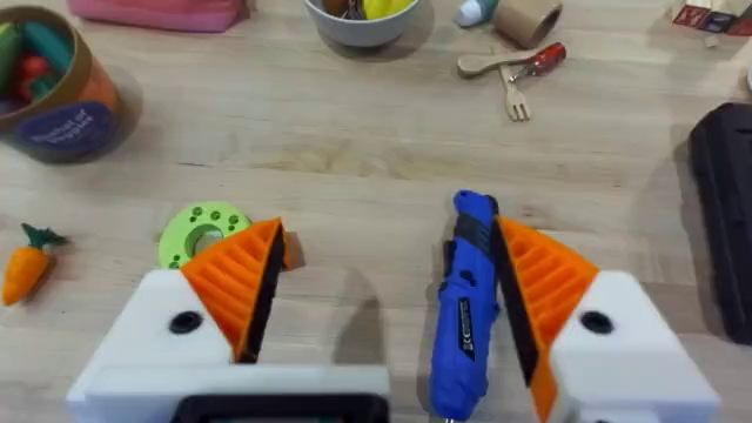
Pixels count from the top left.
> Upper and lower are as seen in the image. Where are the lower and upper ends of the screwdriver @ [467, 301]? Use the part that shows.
[455, 422] and [478, 191]
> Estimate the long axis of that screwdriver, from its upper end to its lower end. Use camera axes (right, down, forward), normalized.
[-0.19, 0.89, -0.41]
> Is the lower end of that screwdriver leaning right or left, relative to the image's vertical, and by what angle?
left by 6 degrees
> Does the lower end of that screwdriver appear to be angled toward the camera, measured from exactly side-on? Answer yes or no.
yes
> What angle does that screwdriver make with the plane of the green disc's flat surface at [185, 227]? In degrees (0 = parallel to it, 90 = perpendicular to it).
5 degrees
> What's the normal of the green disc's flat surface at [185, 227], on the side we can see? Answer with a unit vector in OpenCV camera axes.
[-0.01, -0.34, -0.94]
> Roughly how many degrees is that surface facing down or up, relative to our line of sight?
up by 19 degrees
